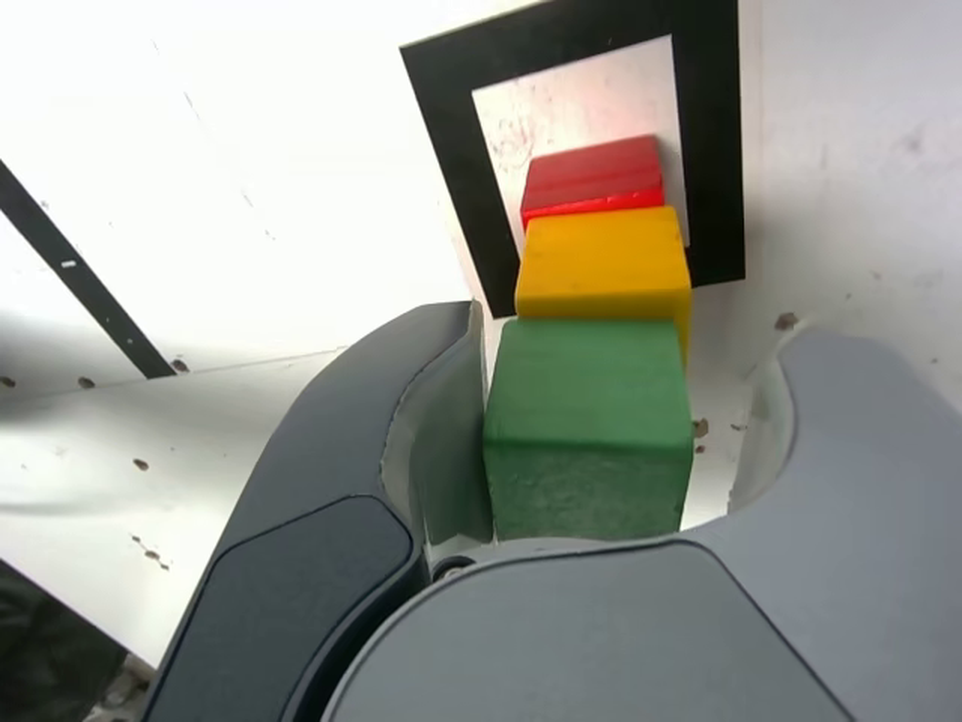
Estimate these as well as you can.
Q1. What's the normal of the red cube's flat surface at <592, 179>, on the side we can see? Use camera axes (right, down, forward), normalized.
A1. (-0.29, -0.74, -0.61)

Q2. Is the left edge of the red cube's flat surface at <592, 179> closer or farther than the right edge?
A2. Farther.

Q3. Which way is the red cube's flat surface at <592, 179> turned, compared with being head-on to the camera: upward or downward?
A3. Upward.

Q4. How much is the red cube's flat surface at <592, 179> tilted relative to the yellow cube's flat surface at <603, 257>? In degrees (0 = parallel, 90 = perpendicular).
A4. 5 degrees.

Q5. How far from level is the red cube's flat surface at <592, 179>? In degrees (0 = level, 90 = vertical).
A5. 89 degrees.

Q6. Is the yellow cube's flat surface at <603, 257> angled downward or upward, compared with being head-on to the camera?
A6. Upward.

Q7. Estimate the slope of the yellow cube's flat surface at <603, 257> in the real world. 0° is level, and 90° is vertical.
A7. 89 degrees.

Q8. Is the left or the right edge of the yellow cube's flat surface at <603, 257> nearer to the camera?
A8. The right edge.

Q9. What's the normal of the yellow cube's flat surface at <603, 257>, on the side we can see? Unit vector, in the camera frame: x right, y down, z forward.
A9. (-0.20, -0.77, -0.61)

